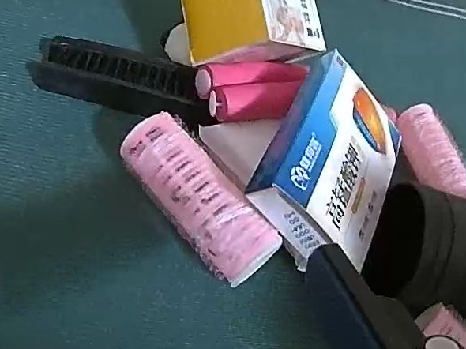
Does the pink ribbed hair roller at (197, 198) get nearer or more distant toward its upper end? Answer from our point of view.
More distant.

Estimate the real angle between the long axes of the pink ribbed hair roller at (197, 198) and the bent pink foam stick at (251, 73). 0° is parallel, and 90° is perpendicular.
71 deg.

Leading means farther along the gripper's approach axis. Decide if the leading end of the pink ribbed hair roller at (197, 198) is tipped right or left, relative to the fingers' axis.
Left.

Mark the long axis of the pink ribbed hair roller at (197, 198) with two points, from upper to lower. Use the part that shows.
(136, 126) and (258, 269)

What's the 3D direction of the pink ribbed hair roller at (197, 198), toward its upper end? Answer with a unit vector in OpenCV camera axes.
(-0.65, -0.71, 0.28)

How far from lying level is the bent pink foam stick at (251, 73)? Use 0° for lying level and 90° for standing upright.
0 deg.

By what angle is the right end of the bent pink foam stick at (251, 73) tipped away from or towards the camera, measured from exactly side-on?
Away from the camera by 33 deg.

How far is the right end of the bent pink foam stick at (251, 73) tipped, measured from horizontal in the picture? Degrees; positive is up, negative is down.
3

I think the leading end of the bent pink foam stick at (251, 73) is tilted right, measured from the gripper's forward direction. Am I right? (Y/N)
Y

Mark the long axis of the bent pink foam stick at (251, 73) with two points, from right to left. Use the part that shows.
(307, 71) and (195, 77)

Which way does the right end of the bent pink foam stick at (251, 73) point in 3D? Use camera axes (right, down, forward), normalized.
(0.87, -0.14, 0.48)

